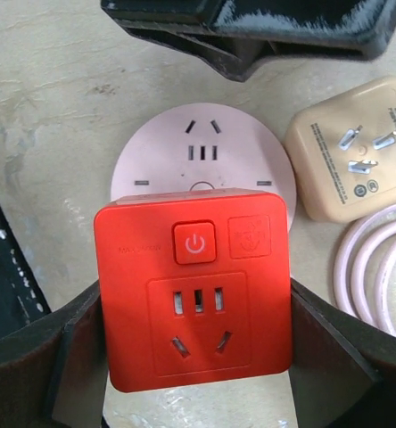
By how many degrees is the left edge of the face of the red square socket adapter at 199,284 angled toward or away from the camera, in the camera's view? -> 0 degrees
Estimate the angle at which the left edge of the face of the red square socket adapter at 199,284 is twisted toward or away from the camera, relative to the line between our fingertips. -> 1 degree toward the camera
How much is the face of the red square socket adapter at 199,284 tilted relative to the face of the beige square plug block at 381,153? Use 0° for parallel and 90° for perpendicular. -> 12 degrees
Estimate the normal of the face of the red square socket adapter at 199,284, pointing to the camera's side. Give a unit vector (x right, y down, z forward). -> (0.00, -0.18, -0.98)
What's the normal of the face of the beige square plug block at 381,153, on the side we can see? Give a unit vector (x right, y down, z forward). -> (-0.14, -0.02, -0.99)
